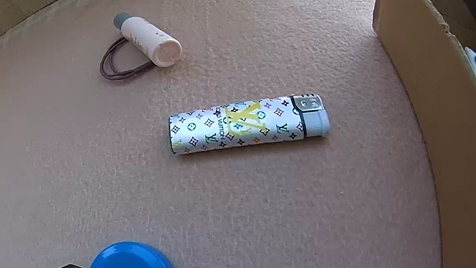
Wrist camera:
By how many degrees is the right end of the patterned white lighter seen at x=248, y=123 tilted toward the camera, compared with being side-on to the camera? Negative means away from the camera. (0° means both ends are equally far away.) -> 0
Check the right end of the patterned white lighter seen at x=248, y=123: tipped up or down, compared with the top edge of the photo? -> up
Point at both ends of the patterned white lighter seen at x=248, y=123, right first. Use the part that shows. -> x=327, y=114 and x=168, y=137
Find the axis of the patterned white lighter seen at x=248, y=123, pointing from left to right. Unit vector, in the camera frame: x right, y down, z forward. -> [0.98, -0.17, -0.05]
